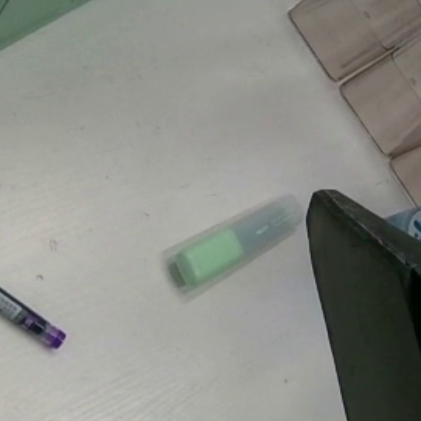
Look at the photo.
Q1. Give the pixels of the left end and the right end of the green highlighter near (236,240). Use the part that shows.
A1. (172,273) and (301,207)

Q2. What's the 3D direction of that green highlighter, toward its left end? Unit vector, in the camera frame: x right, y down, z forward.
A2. (-0.64, 0.28, -0.71)

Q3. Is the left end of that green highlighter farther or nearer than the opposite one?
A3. nearer

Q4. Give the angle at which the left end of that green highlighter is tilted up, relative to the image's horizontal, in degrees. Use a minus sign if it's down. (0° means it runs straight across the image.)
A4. -27

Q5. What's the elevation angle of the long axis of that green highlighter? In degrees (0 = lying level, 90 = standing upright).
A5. 5 deg

